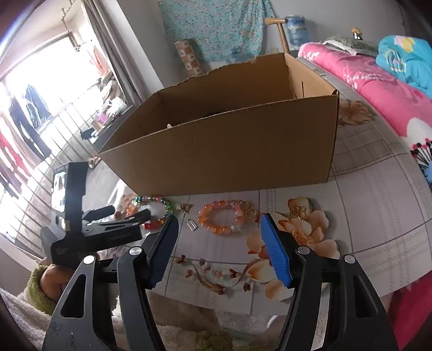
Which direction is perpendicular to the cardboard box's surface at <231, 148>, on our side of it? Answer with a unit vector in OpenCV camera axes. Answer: (-0.15, 0.78, -0.61)
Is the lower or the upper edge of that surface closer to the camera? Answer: The upper edge
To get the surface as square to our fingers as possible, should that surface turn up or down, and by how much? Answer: Turn it up by 38°
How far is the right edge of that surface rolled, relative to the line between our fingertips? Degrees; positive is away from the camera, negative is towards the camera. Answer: -8
